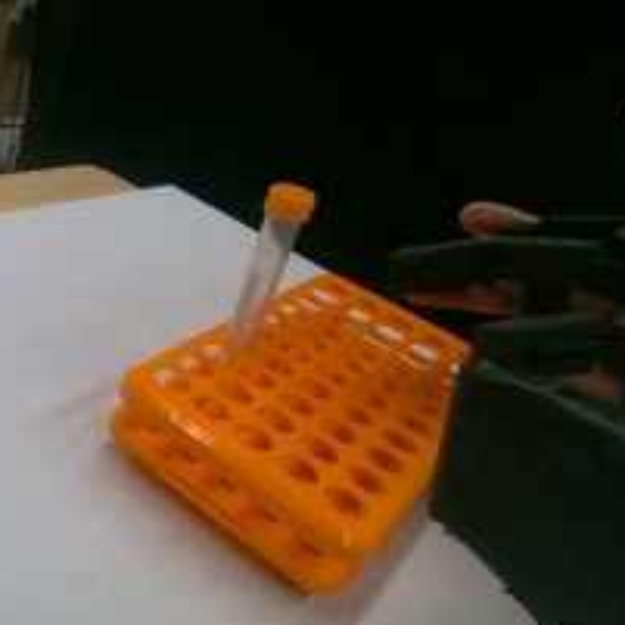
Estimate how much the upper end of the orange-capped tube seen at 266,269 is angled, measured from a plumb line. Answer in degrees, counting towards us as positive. 0
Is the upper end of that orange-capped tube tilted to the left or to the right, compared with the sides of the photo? right
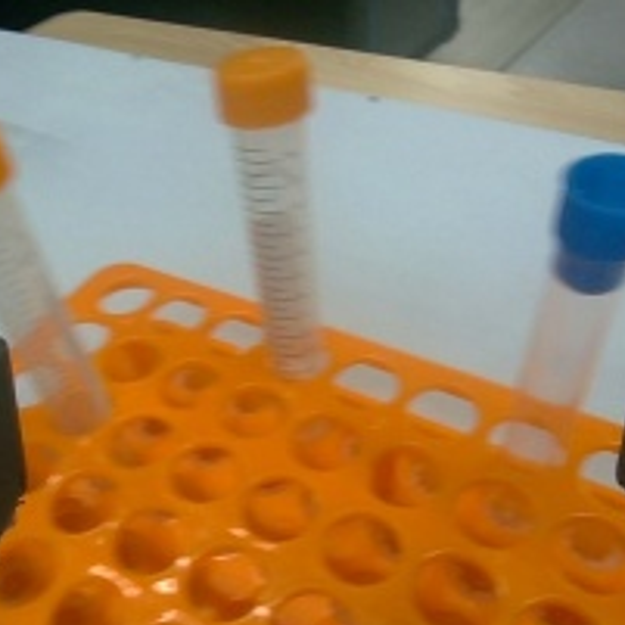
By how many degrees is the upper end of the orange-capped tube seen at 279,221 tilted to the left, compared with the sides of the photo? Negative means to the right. 6
